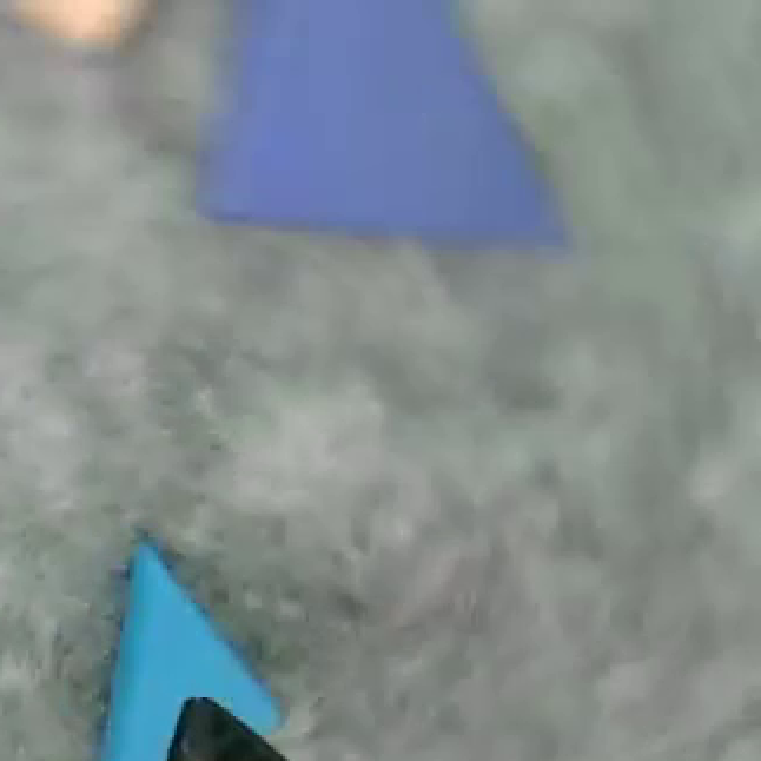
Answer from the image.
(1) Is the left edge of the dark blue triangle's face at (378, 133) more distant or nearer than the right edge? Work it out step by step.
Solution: Normal (right, down, forward): (0.41, 0.30, -0.86)
Result: Nearer.
